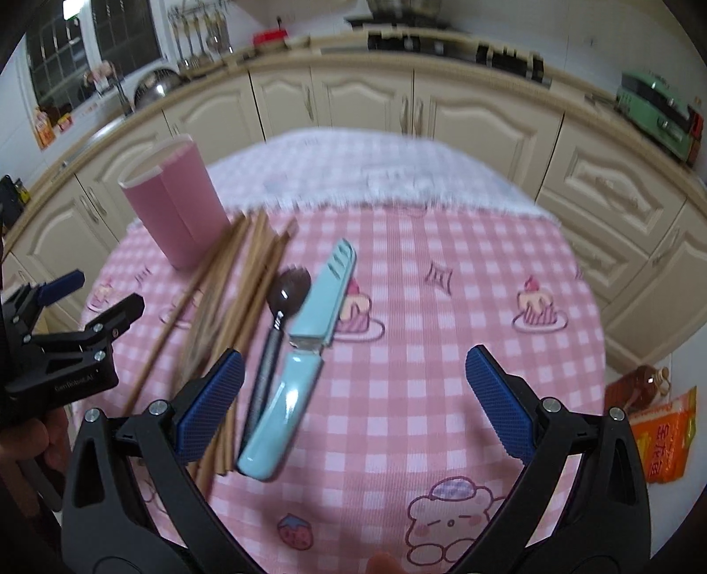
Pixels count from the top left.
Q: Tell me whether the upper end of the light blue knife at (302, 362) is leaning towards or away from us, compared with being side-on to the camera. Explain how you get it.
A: Ends: upper (350, 241); lower (259, 480)
Axis, lower to upper (right, down, forward): x=0.27, y=-0.78, z=0.56
Result: away from us
